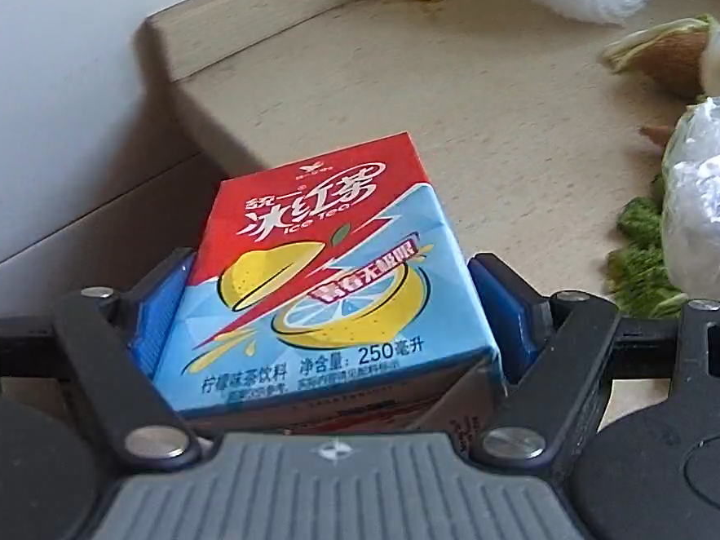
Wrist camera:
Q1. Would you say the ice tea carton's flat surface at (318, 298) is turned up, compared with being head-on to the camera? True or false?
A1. true

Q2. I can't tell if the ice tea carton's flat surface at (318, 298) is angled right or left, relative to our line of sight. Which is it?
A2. left

